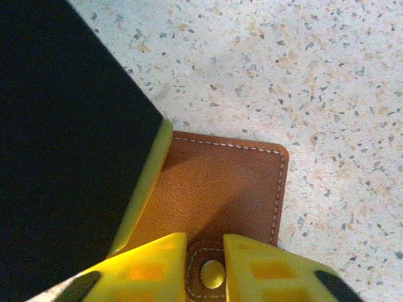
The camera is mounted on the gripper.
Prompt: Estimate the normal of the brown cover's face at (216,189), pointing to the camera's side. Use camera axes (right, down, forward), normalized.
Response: (0.06, -0.05, -1.00)

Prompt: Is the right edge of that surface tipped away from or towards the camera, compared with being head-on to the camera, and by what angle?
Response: 7 degrees away from the camera.

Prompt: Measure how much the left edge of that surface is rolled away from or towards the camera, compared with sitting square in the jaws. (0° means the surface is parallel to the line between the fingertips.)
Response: 4 degrees towards the camera.

